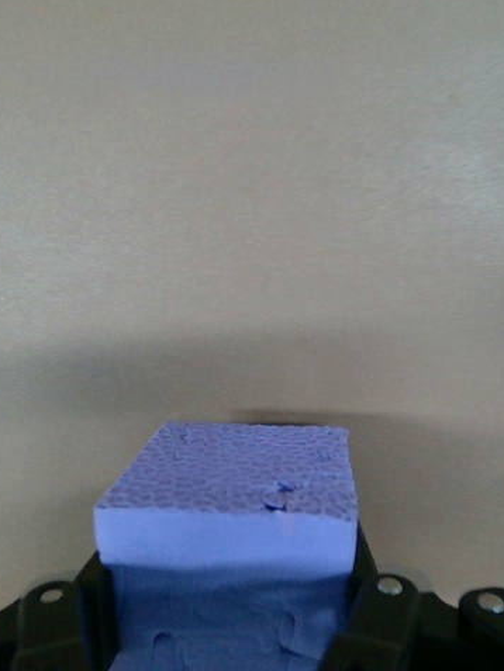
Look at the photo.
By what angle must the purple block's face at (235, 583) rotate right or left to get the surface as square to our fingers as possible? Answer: Turn it right by 4°.
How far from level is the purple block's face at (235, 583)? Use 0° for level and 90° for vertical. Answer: 4°.
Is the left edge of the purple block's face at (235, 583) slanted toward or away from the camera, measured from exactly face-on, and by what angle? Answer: Away from the camera by 9°.
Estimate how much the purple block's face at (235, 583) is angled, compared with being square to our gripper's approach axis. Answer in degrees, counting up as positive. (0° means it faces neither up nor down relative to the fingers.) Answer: -1
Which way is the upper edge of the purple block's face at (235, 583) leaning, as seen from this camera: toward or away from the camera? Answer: Toward the camera.
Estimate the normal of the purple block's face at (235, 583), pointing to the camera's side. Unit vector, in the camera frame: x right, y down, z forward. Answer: [-0.11, 0.14, -0.98]
